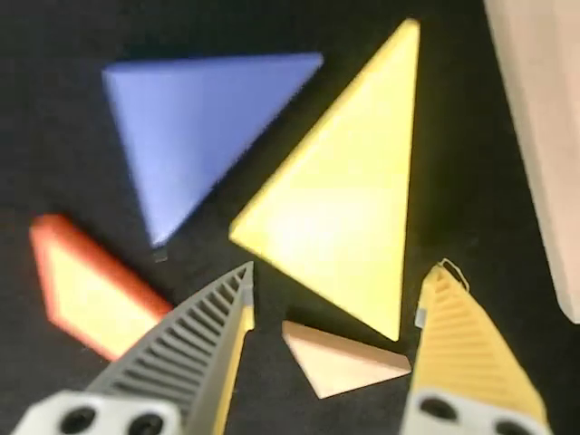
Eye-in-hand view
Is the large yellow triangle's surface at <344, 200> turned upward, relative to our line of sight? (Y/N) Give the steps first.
Normal (right, down, forward): x=0.04, y=0.48, z=-0.87
Result: N

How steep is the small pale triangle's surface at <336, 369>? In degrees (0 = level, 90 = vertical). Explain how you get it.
Normal (right, down, forward): x=-0.06, y=0.50, z=-0.87
Up: x=0.03, y=0.48, z=-0.87
Result: 6 deg

